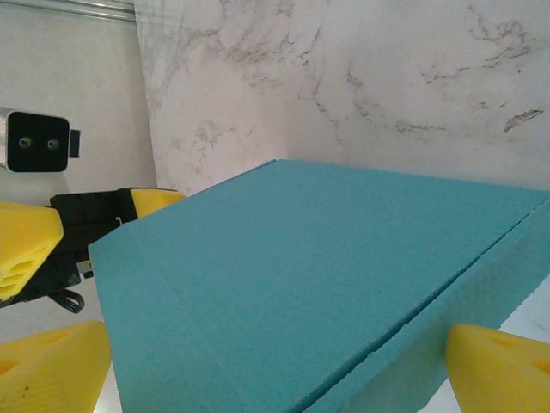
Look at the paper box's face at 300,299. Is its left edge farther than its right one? Yes
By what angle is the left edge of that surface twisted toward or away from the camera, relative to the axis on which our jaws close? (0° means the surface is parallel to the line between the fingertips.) Away by 15 degrees
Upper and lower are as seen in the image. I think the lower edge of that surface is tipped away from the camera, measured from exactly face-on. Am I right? No
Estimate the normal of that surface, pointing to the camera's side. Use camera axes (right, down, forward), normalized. [-0.26, -0.89, -0.37]
